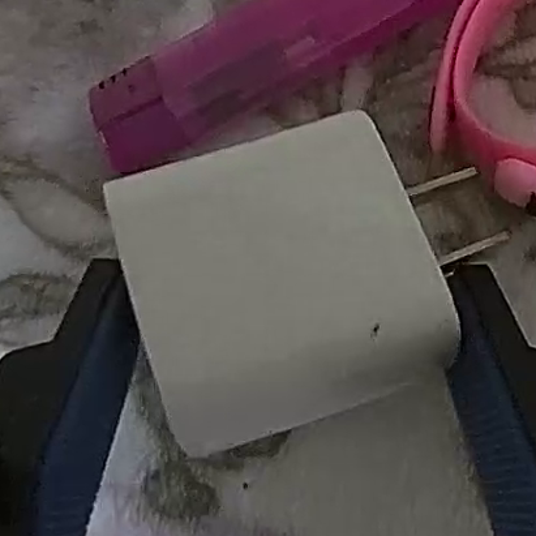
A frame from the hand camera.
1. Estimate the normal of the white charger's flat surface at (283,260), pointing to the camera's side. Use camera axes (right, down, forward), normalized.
(-0.12, -0.20, -0.97)
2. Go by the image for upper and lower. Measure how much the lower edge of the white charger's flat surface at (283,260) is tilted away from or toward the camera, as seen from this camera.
Toward by 12°
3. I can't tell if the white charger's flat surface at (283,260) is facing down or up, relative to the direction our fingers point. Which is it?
Up
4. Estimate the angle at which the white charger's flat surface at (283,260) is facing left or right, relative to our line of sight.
Left by 6°
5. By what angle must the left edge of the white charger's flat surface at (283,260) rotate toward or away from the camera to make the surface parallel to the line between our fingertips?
Turn it toward the camera by 6°
